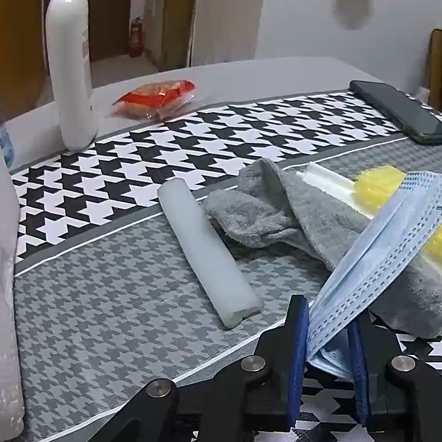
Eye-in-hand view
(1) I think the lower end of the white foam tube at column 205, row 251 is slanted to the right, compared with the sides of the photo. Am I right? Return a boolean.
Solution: True
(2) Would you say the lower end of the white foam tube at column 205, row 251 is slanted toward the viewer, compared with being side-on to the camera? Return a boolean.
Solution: True
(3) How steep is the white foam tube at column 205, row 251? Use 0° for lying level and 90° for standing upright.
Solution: 1°.
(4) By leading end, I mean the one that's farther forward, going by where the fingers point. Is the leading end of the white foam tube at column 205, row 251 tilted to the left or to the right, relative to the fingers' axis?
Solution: Left.
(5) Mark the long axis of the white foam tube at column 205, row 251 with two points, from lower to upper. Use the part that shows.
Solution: column 247, row 318 and column 167, row 181
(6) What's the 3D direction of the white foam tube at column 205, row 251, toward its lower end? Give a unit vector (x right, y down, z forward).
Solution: [0.43, 0.63, -0.64]
